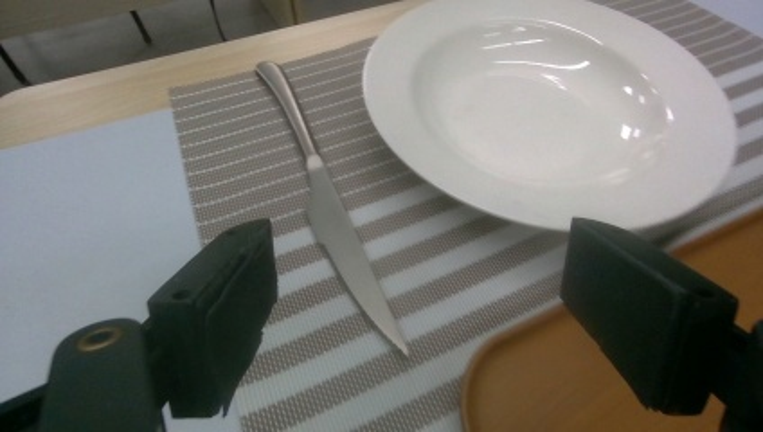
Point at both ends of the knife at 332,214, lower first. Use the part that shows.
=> 392,362 and 270,59
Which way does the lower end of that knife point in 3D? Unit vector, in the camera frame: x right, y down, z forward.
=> x=0.38, y=0.78, z=-0.50
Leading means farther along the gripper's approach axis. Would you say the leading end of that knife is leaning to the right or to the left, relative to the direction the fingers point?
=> To the left.
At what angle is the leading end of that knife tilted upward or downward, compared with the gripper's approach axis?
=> 40 deg upward.
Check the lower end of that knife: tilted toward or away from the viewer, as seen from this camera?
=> Toward the viewer.
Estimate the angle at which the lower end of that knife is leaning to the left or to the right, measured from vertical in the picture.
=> 22 deg to the right.
